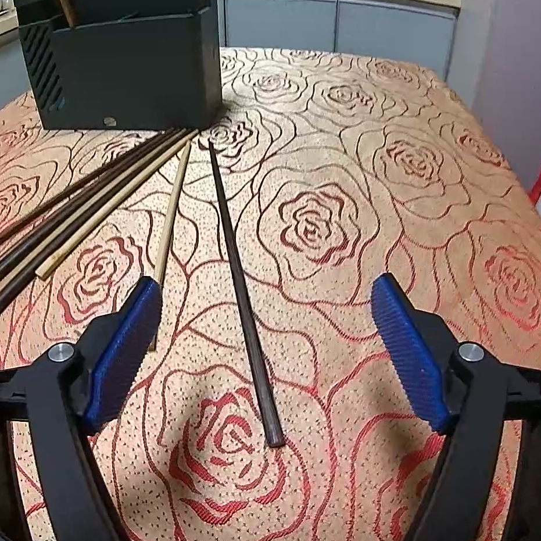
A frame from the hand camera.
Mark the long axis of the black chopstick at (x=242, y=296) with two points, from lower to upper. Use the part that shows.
(x=278, y=447) and (x=211, y=142)

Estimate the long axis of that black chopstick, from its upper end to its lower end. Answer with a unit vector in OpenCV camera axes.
[0.22, 0.74, -0.64]

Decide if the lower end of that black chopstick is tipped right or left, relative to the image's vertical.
right

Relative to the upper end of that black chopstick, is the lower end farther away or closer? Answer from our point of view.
closer

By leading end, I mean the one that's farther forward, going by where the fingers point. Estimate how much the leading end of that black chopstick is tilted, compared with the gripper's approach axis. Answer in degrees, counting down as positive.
-21

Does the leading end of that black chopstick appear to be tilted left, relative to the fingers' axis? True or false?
true

